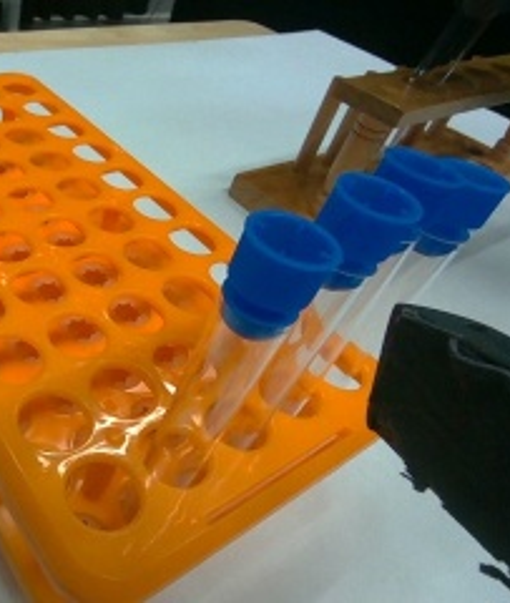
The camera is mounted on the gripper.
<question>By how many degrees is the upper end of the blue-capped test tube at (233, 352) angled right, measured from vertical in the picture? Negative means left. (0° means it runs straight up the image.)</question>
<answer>28</answer>
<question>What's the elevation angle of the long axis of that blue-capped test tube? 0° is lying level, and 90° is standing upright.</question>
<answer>82 degrees</answer>
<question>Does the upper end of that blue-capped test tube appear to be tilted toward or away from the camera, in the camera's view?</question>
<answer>toward</answer>
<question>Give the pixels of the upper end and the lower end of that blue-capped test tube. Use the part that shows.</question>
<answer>(304, 218) and (165, 481)</answer>
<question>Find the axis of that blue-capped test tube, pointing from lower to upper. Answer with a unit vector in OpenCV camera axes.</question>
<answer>[0.31, -0.65, -0.70]</answer>
